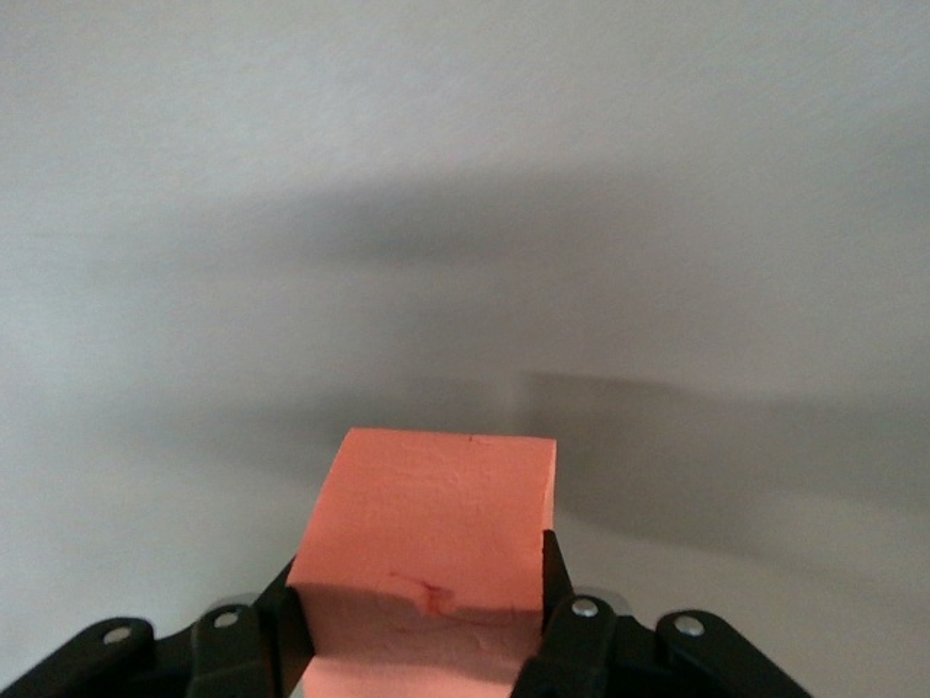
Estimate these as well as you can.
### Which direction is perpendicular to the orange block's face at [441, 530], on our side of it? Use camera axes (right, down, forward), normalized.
[-0.04, -0.86, -0.51]

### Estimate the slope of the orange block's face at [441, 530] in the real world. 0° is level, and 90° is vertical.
81 degrees

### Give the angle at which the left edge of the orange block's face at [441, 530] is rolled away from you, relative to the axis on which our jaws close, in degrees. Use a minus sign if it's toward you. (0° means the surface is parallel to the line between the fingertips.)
2

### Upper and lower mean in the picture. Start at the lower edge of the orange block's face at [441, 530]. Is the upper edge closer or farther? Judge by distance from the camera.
Farther

